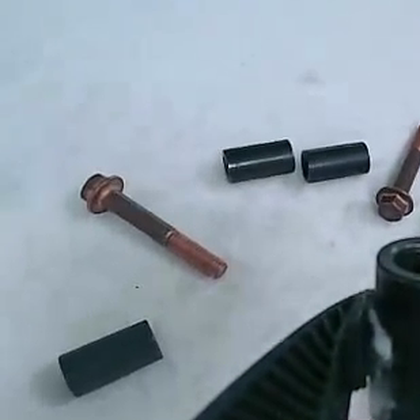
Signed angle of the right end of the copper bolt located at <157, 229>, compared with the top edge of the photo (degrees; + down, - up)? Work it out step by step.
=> Ends: right <223, 273>; left <85, 182>
Result: 33
